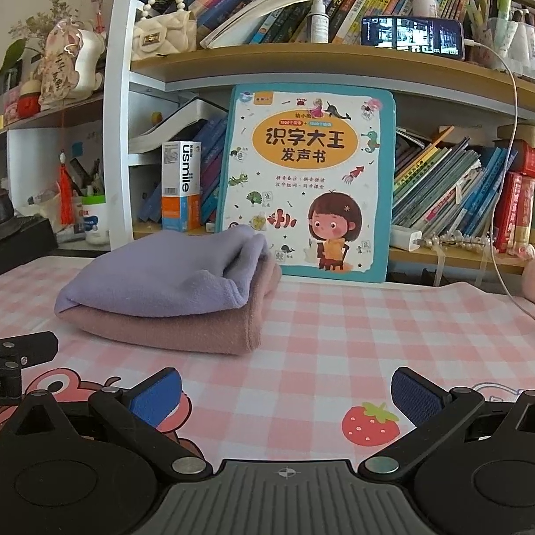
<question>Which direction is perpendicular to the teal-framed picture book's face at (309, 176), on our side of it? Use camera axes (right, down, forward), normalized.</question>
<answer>[-0.19, 0.03, -0.98]</answer>
